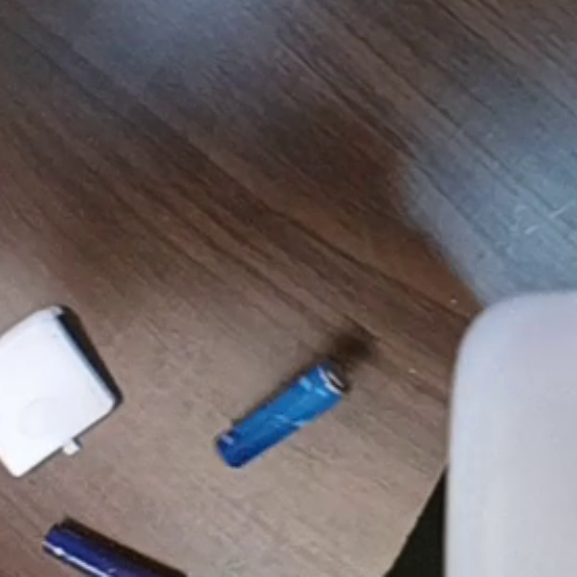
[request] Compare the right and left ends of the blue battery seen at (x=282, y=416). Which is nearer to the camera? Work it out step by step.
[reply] Ends: right (x=342, y=372); left (x=222, y=458)
Axis, left to right (right, down, forward): [0.72, -0.58, -0.38]
Result: Right
